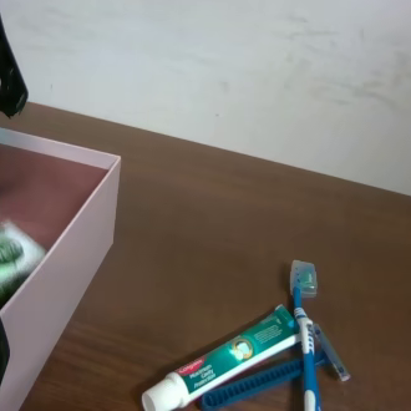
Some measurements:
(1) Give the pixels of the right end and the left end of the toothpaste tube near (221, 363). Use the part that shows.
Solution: (295, 322) and (142, 405)
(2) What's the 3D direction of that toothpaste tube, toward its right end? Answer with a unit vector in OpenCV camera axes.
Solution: [0.75, -0.14, 0.65]
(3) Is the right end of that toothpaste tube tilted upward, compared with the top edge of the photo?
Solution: yes
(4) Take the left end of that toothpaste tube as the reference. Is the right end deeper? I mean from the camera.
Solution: yes
